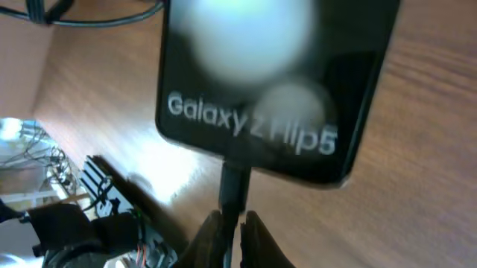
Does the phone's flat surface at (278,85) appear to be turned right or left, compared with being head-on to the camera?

Left

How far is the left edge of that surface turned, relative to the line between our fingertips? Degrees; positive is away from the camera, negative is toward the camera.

22

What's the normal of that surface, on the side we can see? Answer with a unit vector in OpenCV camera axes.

x=-0.38, y=0.12, z=-0.92

